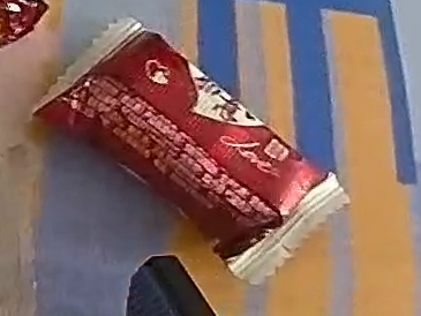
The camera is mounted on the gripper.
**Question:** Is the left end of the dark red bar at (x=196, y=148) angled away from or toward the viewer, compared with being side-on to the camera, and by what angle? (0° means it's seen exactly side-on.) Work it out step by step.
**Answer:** Ends: left (x=82, y=50); right (x=306, y=247)
Axis, right to left (right, down, forward): [-0.76, -0.65, 0.09]
Result: 7° away

